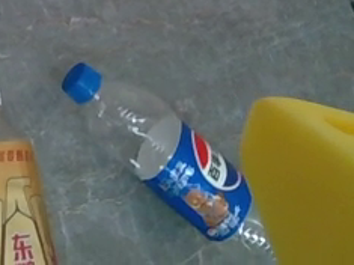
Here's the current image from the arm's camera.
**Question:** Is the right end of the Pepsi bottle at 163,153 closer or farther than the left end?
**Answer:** Farther.

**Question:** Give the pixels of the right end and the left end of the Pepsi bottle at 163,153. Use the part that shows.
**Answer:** 278,255 and 70,69

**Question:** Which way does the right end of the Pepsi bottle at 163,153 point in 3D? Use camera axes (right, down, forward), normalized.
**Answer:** x=0.70, y=0.61, z=0.38

